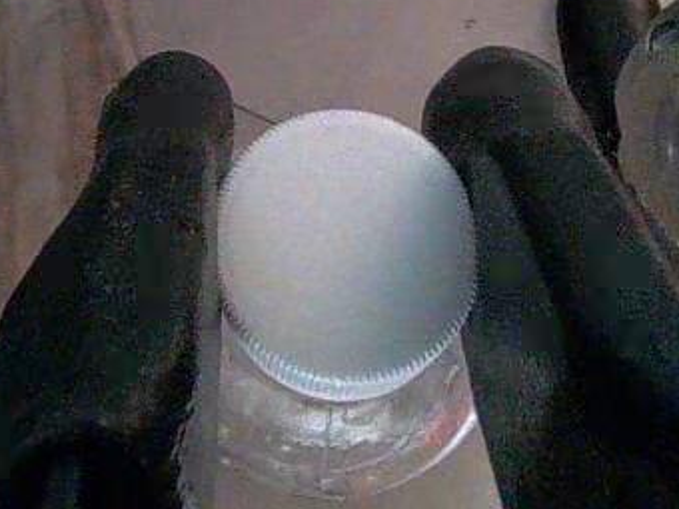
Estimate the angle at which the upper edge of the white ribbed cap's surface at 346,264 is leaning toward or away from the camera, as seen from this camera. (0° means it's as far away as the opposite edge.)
6° away
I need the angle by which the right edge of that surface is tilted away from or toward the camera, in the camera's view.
6° away
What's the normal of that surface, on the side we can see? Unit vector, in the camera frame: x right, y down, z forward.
x=0.10, y=-0.12, z=-0.99
